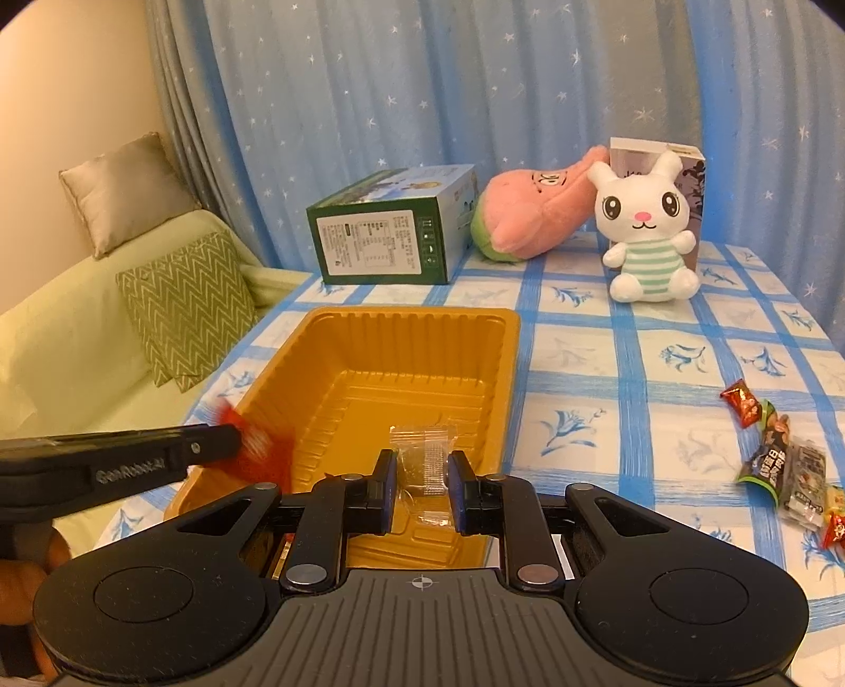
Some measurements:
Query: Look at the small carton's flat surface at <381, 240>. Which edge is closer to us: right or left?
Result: Right.
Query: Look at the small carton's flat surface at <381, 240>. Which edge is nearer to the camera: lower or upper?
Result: Upper.
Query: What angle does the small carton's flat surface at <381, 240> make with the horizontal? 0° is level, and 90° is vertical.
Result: 87 degrees.
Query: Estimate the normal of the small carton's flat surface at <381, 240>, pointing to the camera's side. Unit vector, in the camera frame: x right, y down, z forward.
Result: x=-0.31, y=0.55, z=-0.78
